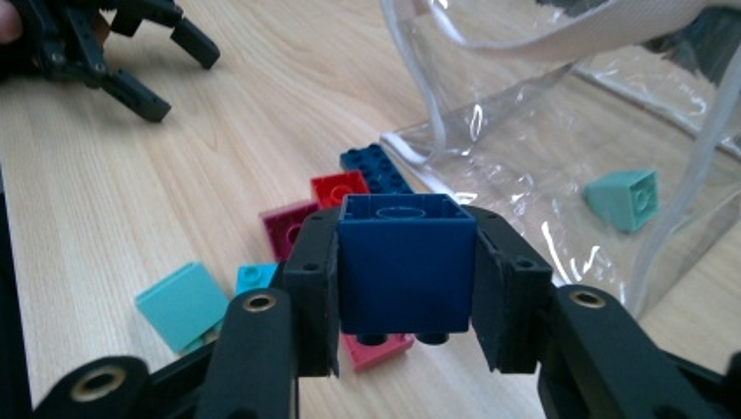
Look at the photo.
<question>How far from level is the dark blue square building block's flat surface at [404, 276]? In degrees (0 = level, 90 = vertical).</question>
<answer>52°</answer>
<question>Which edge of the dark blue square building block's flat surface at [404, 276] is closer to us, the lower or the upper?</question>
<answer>upper</answer>
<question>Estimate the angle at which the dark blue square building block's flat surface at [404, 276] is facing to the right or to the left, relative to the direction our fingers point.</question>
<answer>left by 1°</answer>
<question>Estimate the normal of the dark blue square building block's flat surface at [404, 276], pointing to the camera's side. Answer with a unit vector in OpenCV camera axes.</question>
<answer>x=-0.01, y=0.20, z=-0.98</answer>
